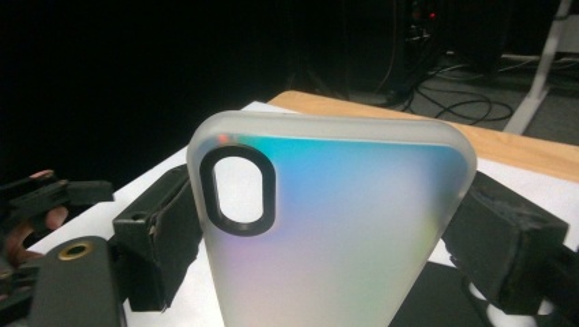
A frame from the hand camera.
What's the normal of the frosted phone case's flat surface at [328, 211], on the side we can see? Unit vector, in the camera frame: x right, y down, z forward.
(-0.02, 0.54, -0.84)
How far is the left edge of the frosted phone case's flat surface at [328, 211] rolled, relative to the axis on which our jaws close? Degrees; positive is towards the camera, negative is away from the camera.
-1
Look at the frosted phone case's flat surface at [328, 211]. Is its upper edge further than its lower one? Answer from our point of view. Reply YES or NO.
NO
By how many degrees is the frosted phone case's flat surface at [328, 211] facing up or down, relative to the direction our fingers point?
15° down
